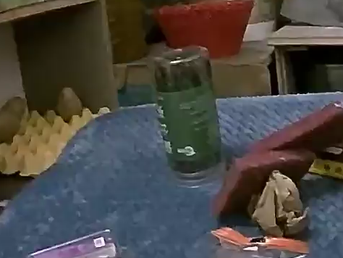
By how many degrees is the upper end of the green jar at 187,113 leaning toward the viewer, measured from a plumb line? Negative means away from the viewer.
0
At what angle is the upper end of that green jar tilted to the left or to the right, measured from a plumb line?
right by 1°
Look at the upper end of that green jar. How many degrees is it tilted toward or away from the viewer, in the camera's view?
toward by 18°
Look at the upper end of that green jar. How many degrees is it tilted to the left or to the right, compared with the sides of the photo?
left by 8°
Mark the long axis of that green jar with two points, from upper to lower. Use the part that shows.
179,48 and 196,178
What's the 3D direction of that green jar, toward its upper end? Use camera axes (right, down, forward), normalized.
x=-0.15, y=-0.94, z=-0.32
